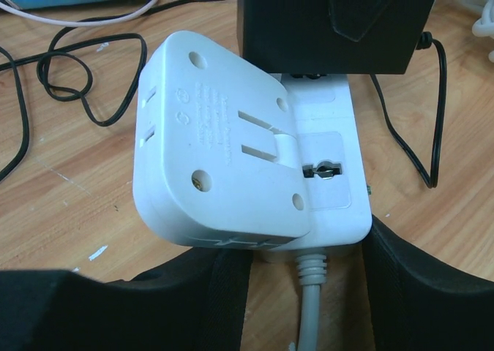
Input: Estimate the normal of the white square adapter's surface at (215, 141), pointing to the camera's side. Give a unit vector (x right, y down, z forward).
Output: x=0.62, y=-0.40, z=-0.67
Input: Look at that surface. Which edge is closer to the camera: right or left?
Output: the left edge
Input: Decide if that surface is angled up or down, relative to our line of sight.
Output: up
